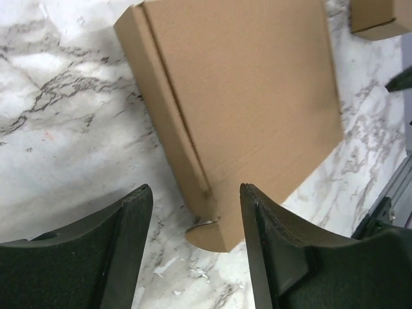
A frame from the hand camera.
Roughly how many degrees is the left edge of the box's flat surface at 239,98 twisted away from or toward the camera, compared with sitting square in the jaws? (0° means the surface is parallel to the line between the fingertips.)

39° toward

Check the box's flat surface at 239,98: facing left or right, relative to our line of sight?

right

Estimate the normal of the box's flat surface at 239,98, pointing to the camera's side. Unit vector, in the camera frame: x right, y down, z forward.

[0.63, 0.04, -0.78]

